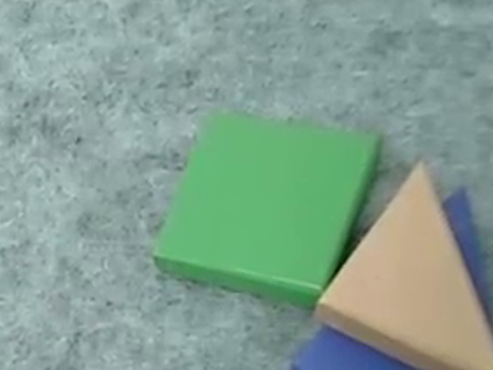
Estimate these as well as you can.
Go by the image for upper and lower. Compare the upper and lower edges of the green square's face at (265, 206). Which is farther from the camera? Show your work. Normal (right, down, forward): (-0.03, -0.53, -0.84)
Result: the upper edge
